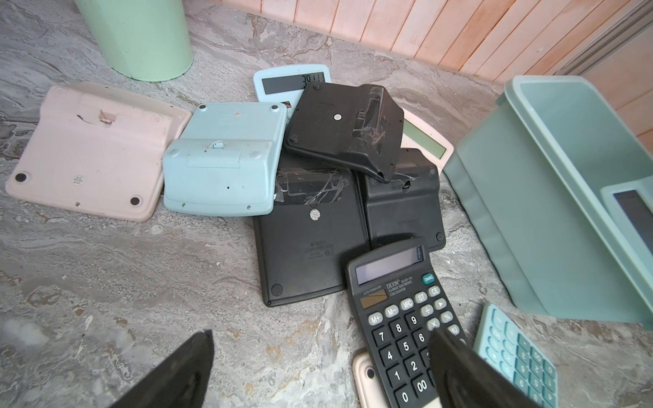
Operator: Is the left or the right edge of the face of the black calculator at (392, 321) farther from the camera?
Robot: The right edge
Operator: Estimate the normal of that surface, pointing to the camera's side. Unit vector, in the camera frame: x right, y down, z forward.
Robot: [0.26, -0.47, -0.84]
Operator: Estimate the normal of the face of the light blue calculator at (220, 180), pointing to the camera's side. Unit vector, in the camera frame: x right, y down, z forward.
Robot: [-0.04, 0.15, -0.99]
